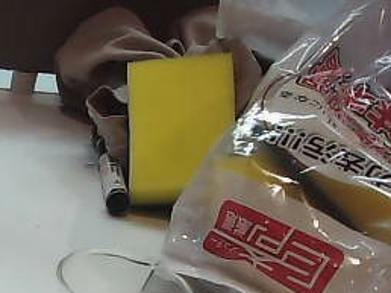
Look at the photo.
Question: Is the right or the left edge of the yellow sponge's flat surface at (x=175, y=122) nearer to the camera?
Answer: The left edge.

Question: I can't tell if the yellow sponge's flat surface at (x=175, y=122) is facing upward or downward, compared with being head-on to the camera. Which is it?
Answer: Upward.

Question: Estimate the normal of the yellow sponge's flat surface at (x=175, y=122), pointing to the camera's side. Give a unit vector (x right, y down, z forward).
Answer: (0.15, -0.49, -0.86)

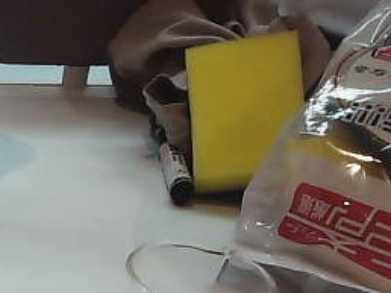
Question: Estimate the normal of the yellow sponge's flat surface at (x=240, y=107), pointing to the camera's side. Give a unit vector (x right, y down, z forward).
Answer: (0.06, -0.49, -0.87)

